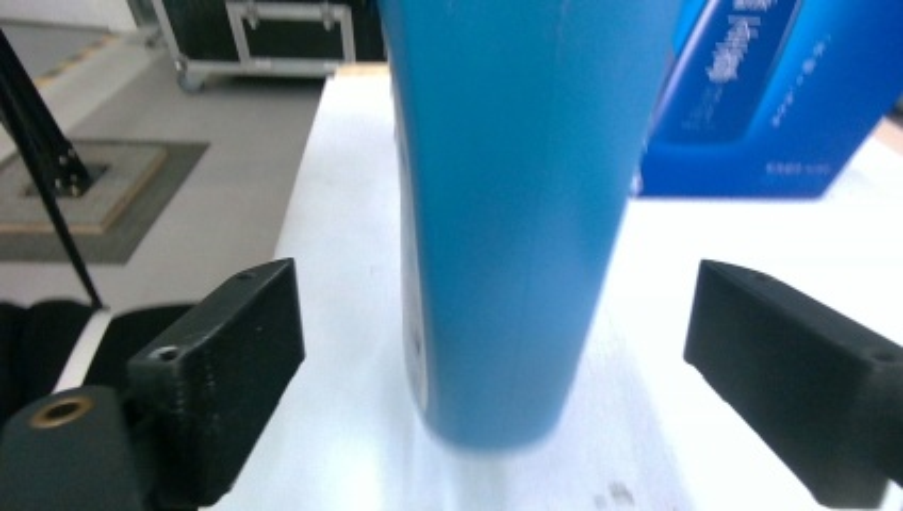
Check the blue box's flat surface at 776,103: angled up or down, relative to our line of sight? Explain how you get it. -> Normal (right, down, forward): x=0.05, y=0.70, z=-0.72
Result: down
